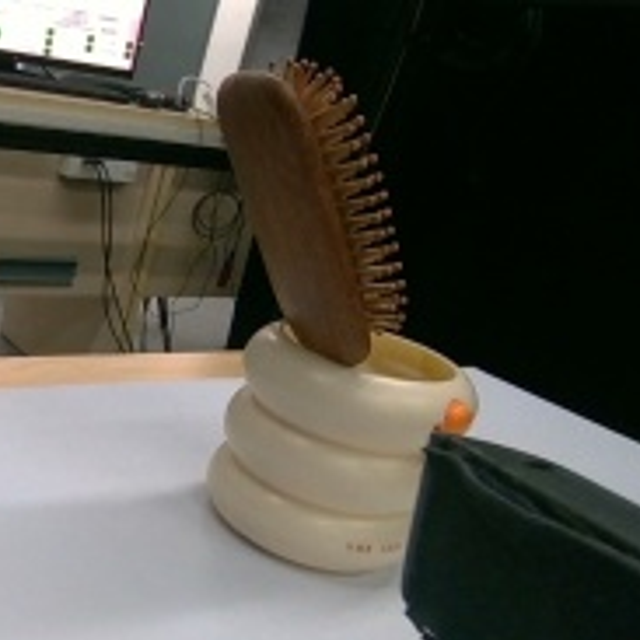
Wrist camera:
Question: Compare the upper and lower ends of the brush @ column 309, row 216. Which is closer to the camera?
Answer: Upper.

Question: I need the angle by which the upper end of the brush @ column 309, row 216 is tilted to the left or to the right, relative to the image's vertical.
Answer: 14 degrees left.

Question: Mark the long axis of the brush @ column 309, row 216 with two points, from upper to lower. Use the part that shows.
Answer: column 269, row 59 and column 348, row 366

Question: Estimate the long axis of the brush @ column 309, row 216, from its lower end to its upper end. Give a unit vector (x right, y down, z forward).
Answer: (-0.23, -0.88, -0.41)

